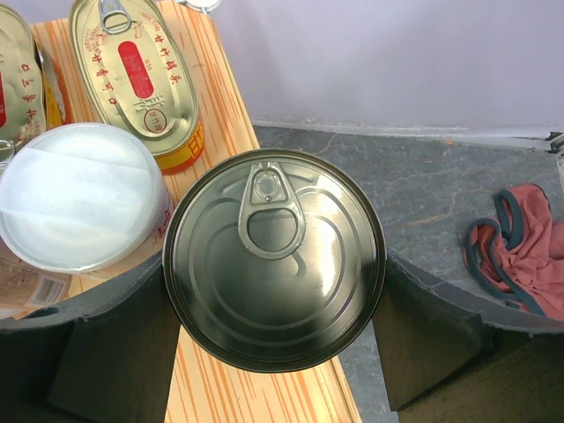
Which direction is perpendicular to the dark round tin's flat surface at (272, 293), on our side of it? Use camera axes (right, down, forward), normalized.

[0.05, -0.10, -0.99]

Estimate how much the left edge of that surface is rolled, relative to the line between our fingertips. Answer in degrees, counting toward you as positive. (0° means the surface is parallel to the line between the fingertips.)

3

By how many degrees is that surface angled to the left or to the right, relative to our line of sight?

to the right by 2 deg

